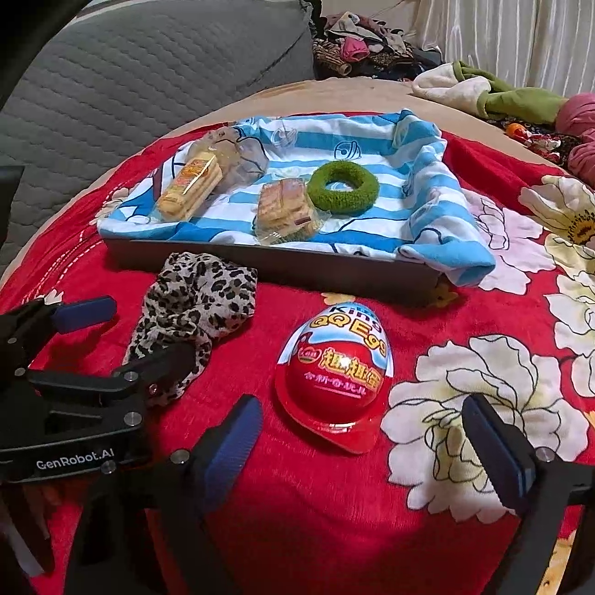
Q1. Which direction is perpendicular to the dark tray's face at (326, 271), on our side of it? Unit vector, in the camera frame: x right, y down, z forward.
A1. (-0.30, 0.66, -0.68)

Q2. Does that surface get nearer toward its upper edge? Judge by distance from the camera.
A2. yes

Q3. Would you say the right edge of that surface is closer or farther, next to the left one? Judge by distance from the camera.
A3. closer

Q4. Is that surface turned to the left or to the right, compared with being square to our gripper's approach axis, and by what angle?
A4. to the left by 10 deg

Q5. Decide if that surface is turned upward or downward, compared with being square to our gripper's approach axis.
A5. downward

